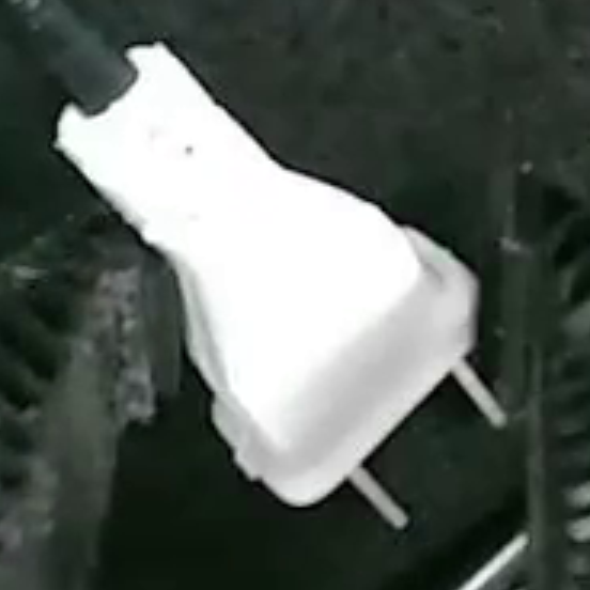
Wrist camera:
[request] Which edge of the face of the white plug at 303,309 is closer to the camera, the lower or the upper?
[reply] Upper.
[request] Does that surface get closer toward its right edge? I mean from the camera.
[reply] No.
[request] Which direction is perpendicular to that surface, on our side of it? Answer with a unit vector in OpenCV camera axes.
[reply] [0.25, 0.25, -0.94]
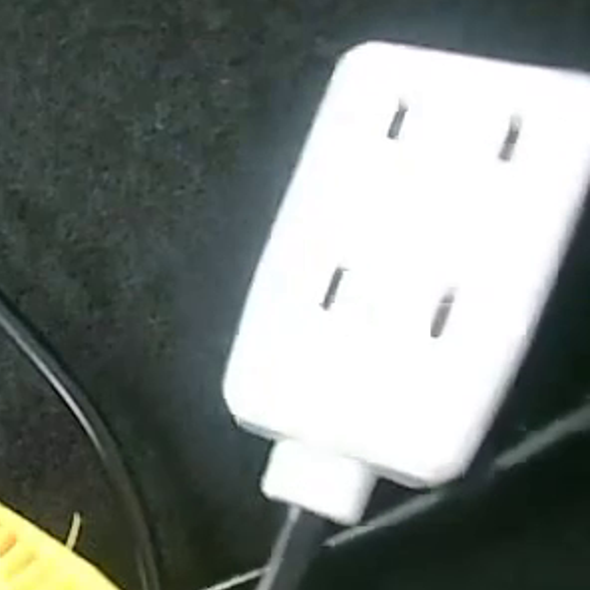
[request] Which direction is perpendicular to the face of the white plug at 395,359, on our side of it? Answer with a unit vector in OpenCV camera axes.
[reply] [-0.02, -0.14, -0.99]
